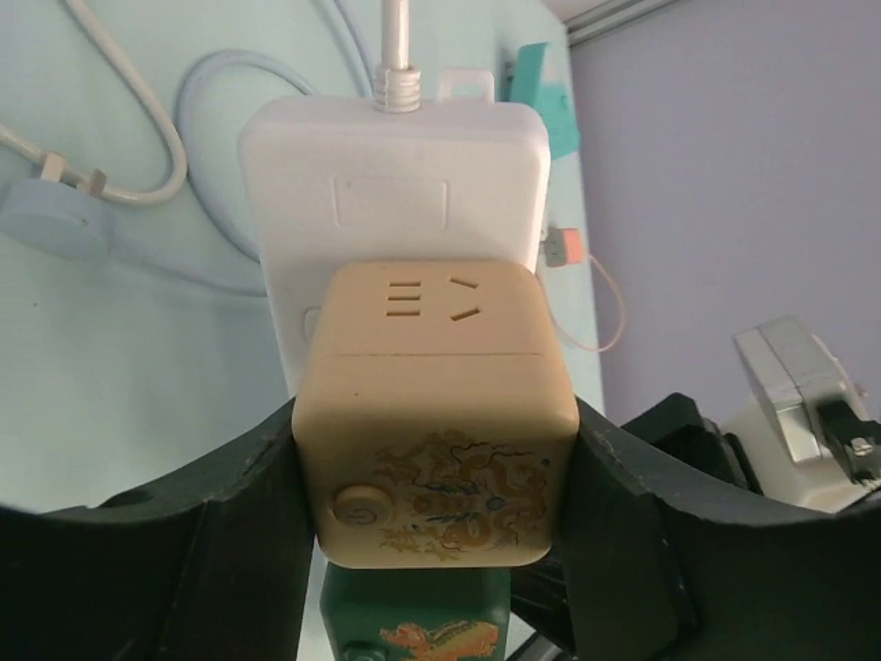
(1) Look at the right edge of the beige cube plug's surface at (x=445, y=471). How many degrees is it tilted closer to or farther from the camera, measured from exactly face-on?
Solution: 2 degrees farther
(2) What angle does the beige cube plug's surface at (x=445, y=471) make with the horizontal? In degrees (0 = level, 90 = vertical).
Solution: 60 degrees
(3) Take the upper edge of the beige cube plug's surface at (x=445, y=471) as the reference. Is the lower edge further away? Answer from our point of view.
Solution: yep
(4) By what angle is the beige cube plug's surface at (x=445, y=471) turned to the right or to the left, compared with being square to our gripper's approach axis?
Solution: 1 degree right
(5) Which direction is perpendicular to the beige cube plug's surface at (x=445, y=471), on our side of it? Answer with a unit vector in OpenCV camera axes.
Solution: [0.01, 0.46, -0.89]
